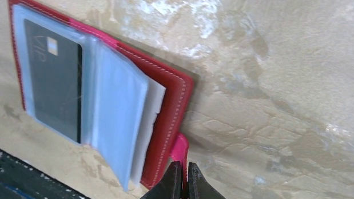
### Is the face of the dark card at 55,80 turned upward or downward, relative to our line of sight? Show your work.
Normal (right, down, forward): [-0.46, 0.28, -0.84]
Result: Down

